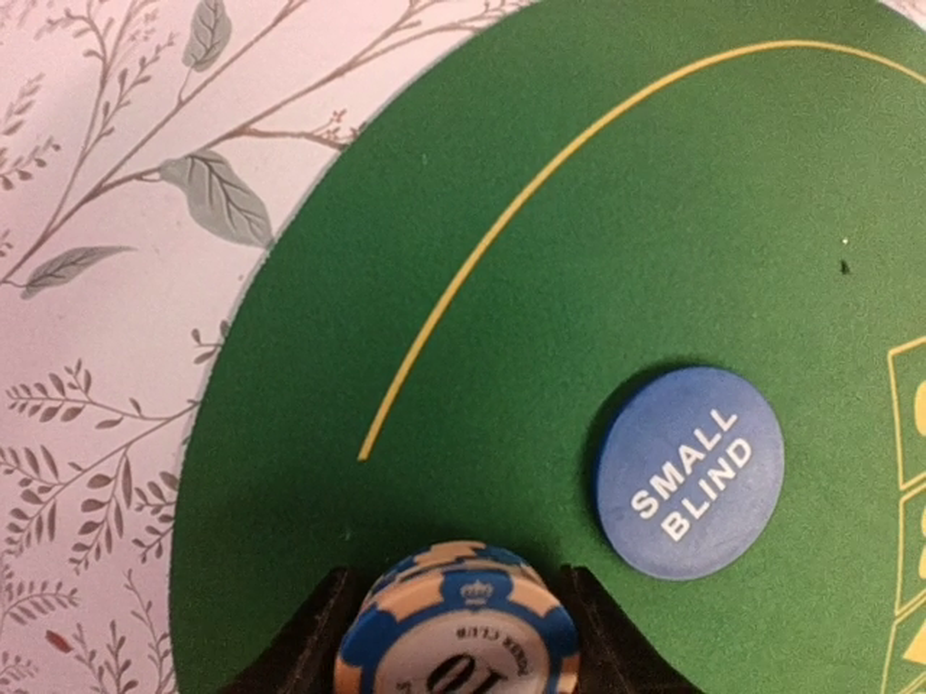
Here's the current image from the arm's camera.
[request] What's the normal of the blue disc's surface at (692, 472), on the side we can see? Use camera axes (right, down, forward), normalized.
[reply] (0.05, -0.05, -1.00)
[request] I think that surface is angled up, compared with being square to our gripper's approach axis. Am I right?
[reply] Yes.
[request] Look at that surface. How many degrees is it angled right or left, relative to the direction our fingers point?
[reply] 3 deg right.
